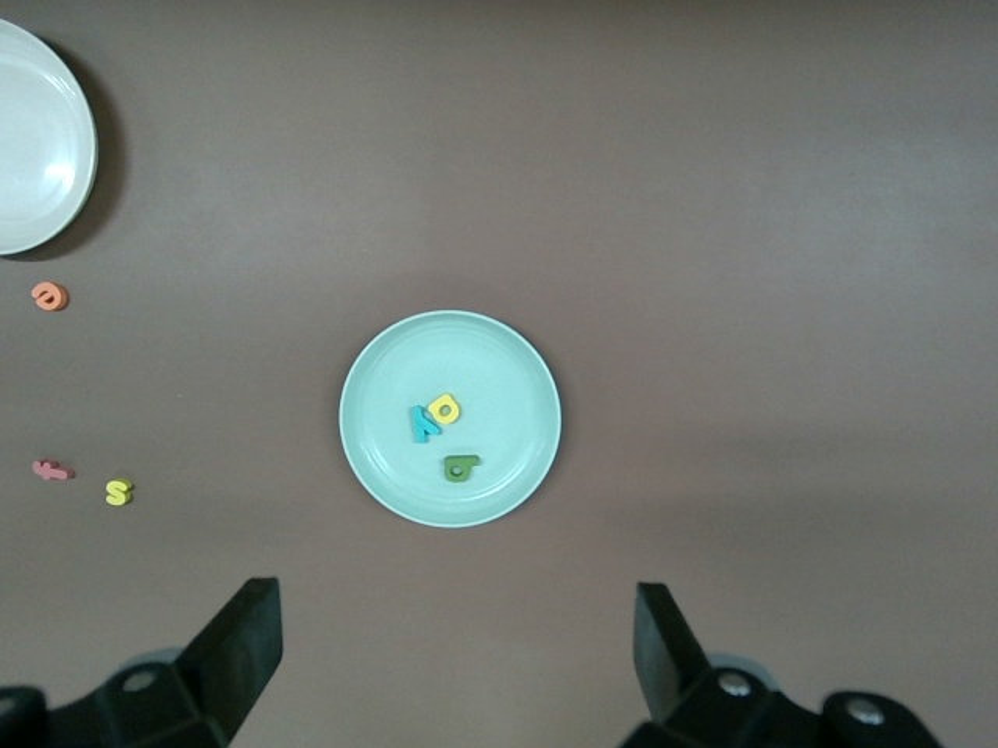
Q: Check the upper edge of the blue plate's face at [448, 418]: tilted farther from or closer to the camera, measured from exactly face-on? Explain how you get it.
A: Normal (right, down, forward): [-0.01, 0.13, -0.99]
Result: Closer to the camera
